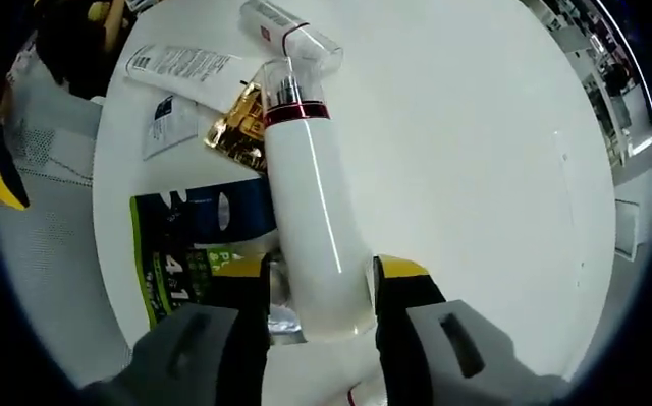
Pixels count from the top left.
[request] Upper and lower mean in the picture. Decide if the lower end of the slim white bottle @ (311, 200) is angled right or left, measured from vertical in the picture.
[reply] Right
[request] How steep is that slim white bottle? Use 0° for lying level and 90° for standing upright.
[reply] 1°
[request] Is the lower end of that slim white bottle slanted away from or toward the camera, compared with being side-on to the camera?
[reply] Toward
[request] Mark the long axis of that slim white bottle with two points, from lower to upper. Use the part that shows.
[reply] (341, 339) and (287, 58)
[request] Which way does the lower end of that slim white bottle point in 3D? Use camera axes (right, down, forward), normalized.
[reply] (0.20, 0.97, -0.12)
